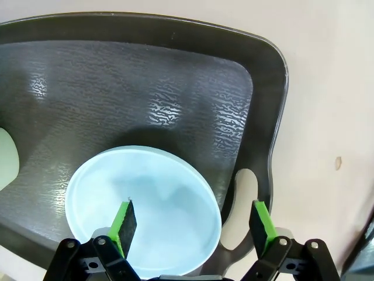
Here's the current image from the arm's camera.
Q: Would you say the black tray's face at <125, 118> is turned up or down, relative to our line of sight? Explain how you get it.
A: Normal (right, down, forward): x=-0.01, y=0.25, z=-0.97
Result: Down.
